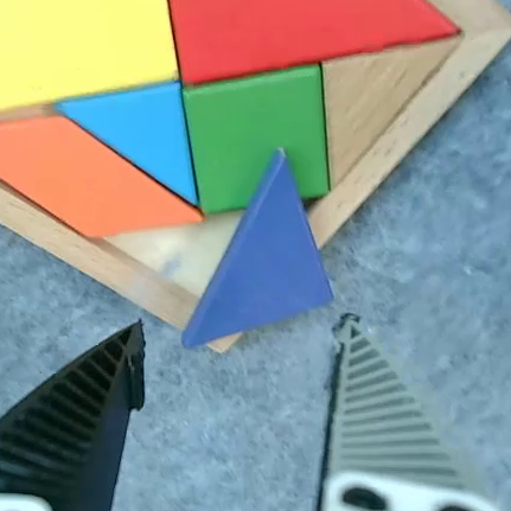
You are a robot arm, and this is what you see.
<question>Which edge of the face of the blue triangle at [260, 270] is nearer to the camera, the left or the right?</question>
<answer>The left edge.</answer>
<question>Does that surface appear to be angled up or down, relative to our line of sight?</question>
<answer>Down.</answer>
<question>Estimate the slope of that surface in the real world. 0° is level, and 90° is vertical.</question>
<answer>7 degrees.</answer>
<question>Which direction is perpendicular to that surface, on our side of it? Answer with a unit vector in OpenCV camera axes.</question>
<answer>(0.20, 0.39, -0.90)</answer>
